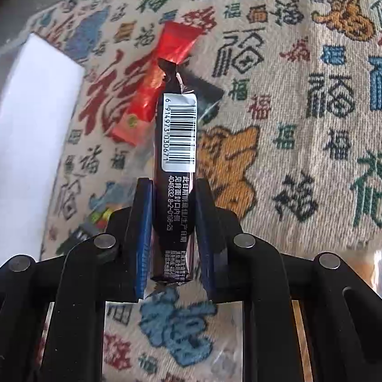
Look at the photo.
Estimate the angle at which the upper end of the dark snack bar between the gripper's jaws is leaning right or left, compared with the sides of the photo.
Right by 1 degree.
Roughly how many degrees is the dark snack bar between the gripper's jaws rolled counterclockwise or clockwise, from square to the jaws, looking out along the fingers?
Clockwise by 2 degrees.
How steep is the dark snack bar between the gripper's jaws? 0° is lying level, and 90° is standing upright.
6 degrees.
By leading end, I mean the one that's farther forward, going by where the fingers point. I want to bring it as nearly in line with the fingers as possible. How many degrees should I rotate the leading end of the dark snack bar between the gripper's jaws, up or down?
Turn it down by 57 degrees.
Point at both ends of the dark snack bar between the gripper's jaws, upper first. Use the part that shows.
(177,59) and (171,283)
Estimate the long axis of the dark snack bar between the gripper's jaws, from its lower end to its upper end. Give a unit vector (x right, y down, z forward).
[0.01, -1.00, 0.05]
